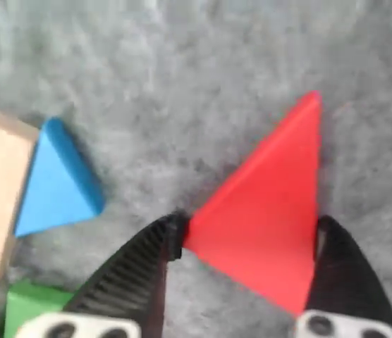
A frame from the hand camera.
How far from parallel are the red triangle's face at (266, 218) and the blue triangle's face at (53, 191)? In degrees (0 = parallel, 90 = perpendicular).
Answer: 1 deg.
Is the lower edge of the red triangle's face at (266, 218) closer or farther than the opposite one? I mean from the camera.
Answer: Farther.
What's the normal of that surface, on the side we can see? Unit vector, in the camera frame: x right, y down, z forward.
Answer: [-0.13, 0.43, -0.89]
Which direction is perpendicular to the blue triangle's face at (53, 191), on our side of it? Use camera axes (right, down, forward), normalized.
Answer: [-0.13, 0.42, -0.90]
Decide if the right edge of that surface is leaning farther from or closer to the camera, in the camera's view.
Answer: Closer.
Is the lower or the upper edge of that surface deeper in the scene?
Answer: Lower.
